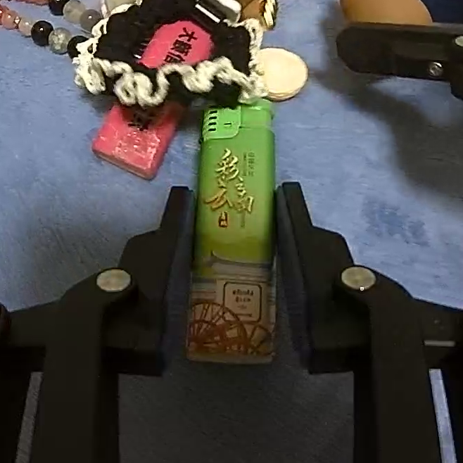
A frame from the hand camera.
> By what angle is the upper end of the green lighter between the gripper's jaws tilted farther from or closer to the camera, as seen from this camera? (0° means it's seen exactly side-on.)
Farther by 20 deg
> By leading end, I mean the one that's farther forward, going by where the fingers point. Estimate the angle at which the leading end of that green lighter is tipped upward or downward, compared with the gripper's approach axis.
Up by 37 deg
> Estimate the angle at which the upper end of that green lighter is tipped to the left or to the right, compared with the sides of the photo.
Right by 2 deg
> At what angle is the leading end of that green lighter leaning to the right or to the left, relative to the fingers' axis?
Right by 3 deg
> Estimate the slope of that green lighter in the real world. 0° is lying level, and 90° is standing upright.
0 deg
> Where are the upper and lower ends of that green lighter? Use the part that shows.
(239,98) and (229,363)
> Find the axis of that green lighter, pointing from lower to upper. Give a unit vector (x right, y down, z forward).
(0.04, -0.95, 0.32)
